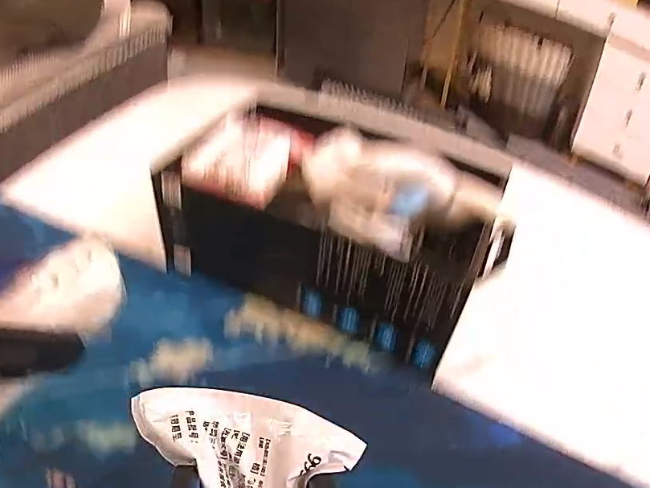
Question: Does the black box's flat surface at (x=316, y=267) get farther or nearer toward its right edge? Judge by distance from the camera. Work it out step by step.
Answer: Normal (right, down, forward): x=-0.35, y=0.44, z=-0.83
Result: Nearer

